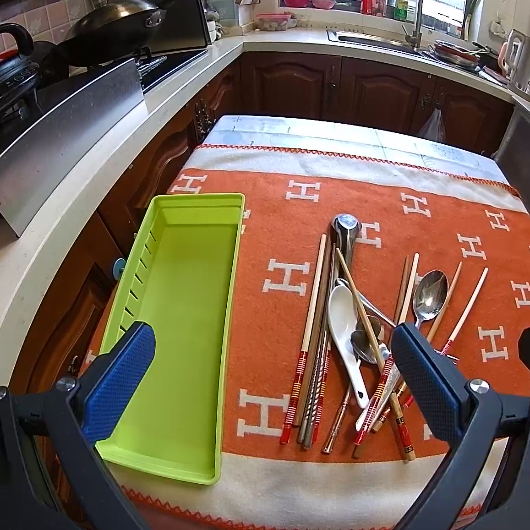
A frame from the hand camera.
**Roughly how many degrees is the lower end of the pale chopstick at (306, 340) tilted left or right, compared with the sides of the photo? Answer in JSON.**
{"direction": "left", "degrees": 11}

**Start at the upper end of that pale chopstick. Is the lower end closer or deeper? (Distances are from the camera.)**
Closer

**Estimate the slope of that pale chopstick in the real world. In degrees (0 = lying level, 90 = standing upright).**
0°

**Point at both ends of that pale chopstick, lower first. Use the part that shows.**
(283, 444) and (323, 234)

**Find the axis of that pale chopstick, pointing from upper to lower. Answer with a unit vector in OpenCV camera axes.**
(-0.24, 0.80, -0.55)

